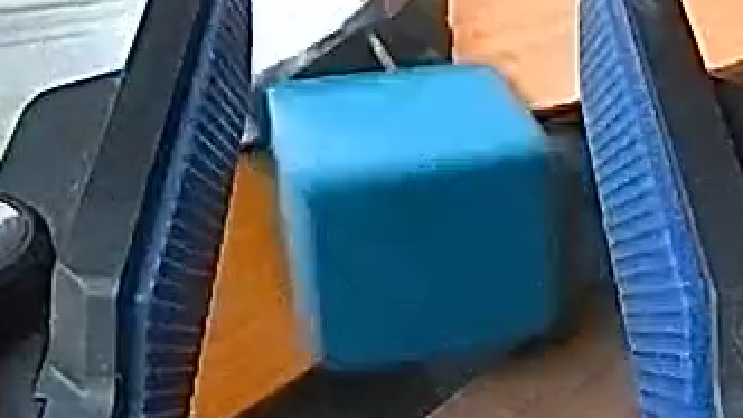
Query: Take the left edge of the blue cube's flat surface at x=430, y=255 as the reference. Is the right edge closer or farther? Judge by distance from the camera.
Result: farther
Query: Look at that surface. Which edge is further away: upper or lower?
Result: lower
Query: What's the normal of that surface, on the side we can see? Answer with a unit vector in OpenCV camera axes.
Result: [0.14, 0.63, -0.77]
